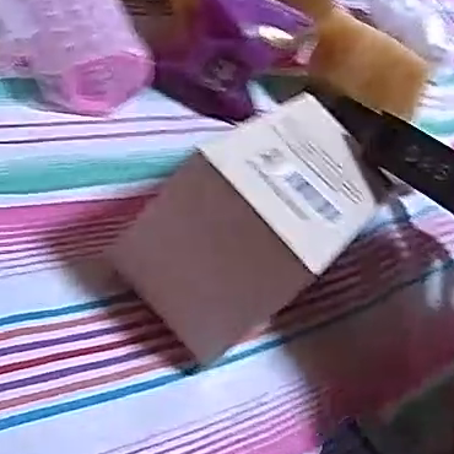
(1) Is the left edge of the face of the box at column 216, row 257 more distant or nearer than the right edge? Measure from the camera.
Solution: more distant
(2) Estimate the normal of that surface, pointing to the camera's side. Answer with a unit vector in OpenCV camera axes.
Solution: x=-0.34, y=0.32, z=-0.88
